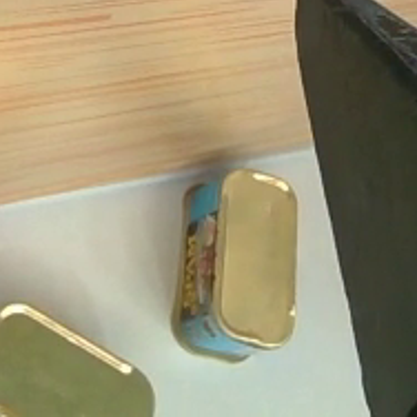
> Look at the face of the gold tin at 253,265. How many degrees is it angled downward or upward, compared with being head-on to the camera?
14 degrees upward
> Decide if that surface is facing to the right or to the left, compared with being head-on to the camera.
to the right
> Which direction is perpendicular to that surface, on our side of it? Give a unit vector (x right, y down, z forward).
(0.41, -0.26, -0.88)
